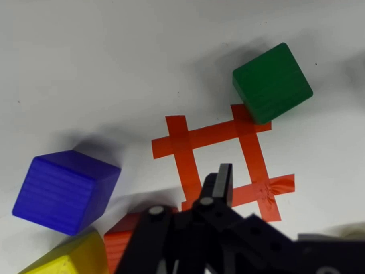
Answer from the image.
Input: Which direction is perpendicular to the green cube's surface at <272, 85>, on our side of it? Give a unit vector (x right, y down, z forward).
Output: x=-0.18, y=0.04, z=-0.98
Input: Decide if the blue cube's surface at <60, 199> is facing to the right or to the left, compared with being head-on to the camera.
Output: Left
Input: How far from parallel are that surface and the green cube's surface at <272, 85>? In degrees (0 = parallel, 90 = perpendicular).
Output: 1 degree
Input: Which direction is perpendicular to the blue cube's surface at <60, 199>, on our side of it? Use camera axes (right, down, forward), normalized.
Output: x=-0.18, y=0.06, z=-0.98
